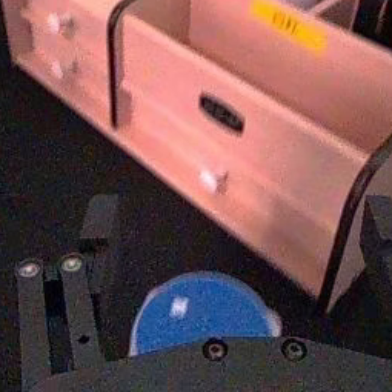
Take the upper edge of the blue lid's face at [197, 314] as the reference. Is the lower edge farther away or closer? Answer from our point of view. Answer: Closer
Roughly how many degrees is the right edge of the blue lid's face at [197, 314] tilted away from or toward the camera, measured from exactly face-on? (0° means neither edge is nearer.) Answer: 3° away from the camera
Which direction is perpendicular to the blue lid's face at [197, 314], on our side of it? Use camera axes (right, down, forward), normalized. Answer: (0.04, -0.55, -0.84)
